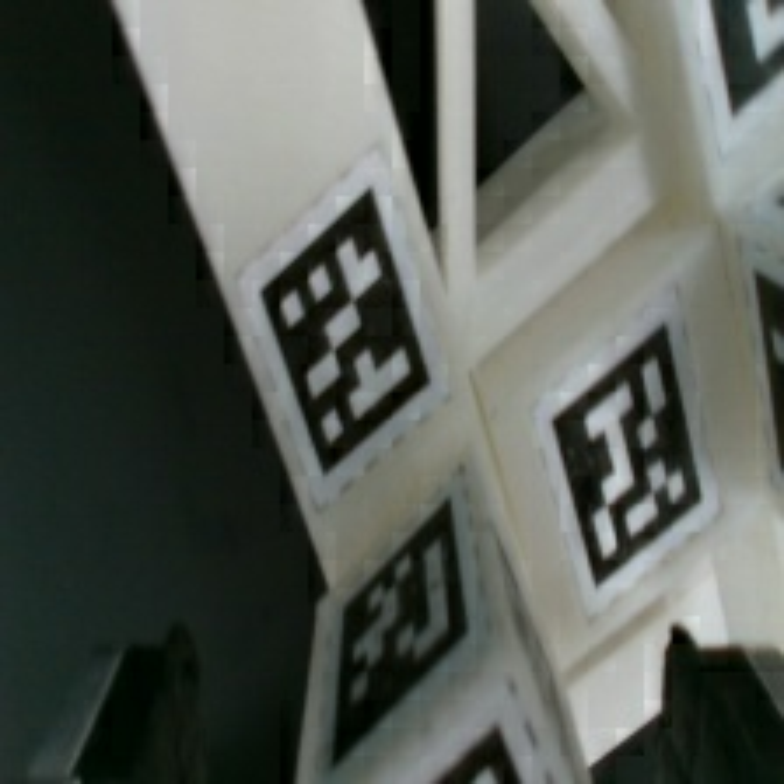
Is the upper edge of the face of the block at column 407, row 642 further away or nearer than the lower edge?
further away
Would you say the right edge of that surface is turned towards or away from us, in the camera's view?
towards us
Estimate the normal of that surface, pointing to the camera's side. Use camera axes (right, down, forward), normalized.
(-0.52, -0.80, -0.29)
